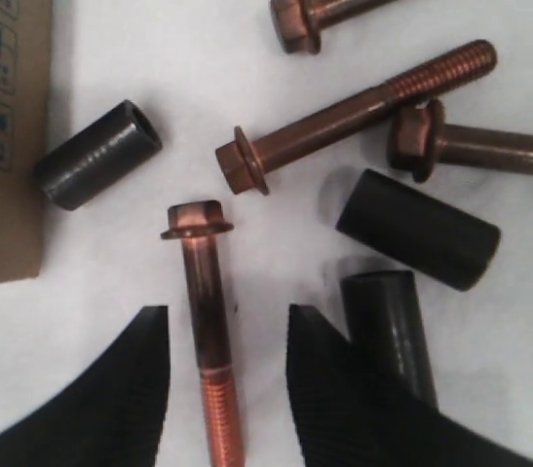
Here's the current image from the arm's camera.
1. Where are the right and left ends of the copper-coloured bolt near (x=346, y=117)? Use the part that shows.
(x=494, y=48) and (x=224, y=174)
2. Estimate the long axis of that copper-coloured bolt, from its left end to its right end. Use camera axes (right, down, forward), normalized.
[0.91, -0.41, -0.01]
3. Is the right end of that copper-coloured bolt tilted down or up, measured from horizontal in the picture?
up
